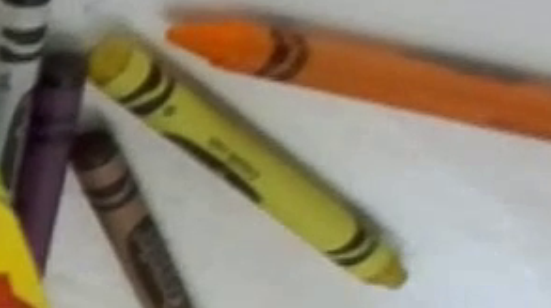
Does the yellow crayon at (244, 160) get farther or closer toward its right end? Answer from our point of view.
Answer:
farther
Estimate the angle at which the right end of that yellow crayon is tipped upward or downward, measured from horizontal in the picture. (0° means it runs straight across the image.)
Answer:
37° downward
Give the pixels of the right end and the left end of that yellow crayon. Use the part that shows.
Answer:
(406, 280) and (94, 48)
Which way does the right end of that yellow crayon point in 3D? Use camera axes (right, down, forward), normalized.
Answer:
[0.57, 0.51, 0.65]
